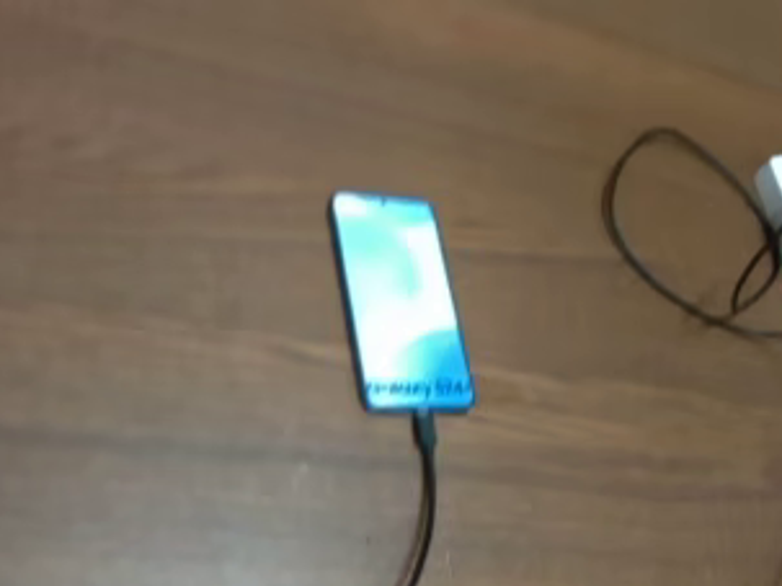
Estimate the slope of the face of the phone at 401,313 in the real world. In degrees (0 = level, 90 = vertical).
0 degrees

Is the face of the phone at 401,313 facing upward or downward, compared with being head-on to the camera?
Up

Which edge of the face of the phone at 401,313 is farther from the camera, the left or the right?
Right

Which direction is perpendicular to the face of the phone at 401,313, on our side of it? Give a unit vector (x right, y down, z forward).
(0.35, -0.53, -0.78)

